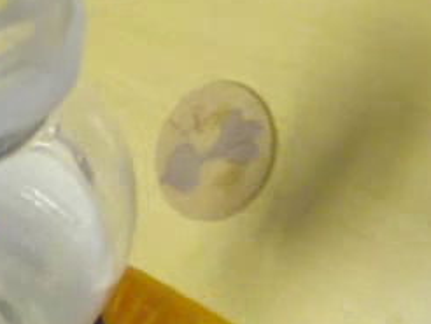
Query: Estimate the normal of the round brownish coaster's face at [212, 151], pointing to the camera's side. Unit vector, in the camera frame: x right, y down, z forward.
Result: x=-0.63, y=-0.10, z=-0.77
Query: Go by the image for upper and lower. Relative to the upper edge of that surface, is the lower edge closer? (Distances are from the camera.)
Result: Yes
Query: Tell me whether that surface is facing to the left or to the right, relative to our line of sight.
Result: To the left
